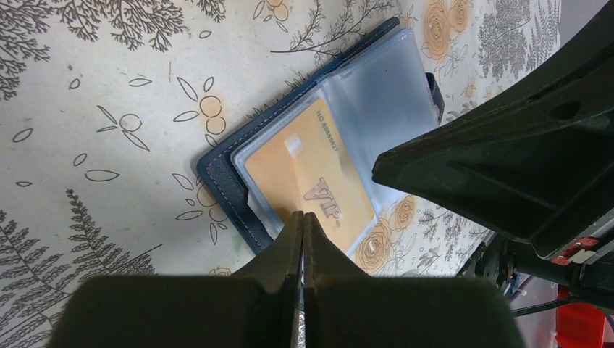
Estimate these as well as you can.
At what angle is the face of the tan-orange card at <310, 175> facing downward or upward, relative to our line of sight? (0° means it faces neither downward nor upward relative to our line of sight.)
down by 9 deg
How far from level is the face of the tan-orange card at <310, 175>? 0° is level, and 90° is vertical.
2 deg
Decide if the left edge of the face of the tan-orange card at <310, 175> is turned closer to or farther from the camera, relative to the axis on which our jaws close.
closer
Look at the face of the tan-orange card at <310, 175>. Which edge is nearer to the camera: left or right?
left
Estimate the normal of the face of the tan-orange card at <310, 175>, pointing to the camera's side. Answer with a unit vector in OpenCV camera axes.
[0.62, 0.12, -0.78]
